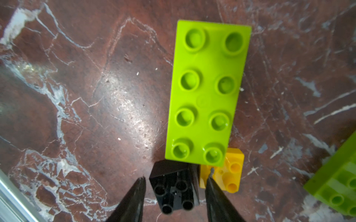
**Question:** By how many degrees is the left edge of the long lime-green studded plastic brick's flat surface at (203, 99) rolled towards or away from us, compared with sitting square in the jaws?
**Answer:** Away by 5°

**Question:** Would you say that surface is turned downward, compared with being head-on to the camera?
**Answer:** Yep

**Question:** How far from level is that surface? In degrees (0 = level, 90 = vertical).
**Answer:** 1°

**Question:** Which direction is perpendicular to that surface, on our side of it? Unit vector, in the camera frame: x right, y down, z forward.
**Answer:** [-0.07, 0.24, -0.97]

